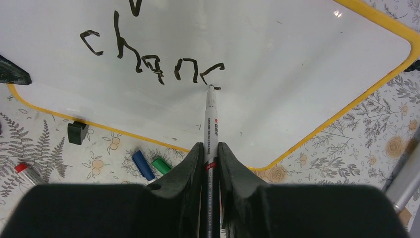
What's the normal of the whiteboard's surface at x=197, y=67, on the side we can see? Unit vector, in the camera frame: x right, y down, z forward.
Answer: [-0.09, 0.76, -0.64]
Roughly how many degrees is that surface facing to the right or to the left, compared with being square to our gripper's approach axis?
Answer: 5 degrees left
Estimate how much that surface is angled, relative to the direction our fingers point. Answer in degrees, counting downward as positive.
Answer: 1
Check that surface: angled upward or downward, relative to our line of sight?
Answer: down
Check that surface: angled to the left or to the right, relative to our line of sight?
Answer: left
